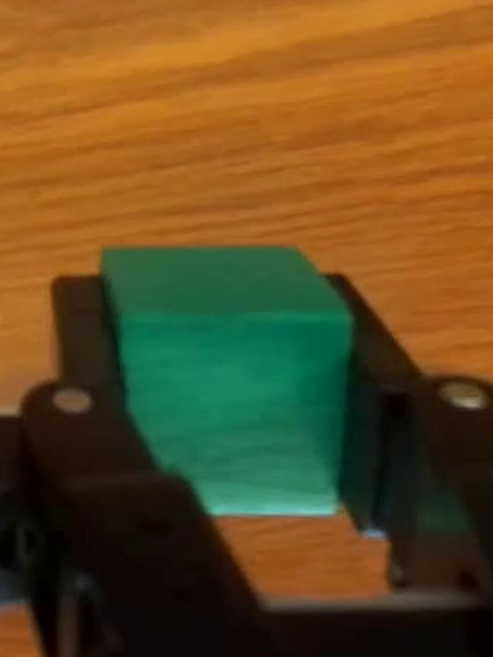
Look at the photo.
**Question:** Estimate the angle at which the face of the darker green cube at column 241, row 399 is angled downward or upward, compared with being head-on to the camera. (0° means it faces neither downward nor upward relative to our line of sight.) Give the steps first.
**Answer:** Normal (right, down, forward): (0.16, 0.30, -0.94)
Result: Downward by 21 deg

